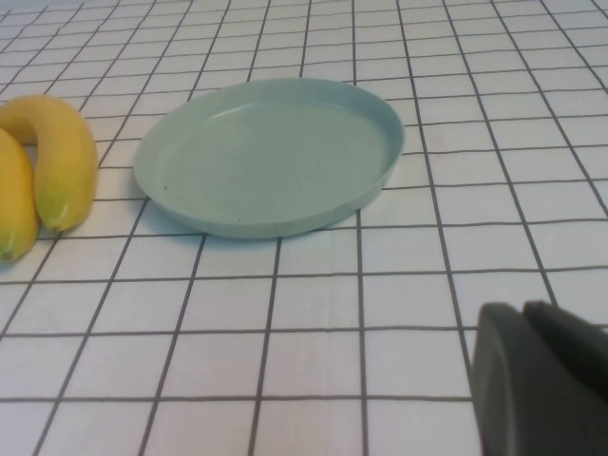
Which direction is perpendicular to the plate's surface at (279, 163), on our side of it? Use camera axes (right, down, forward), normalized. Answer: [-0.08, -0.75, -0.65]
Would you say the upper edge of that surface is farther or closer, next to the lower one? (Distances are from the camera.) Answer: Farther
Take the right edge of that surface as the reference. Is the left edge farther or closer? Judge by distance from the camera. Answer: Farther
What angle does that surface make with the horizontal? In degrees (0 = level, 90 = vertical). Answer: 2 degrees
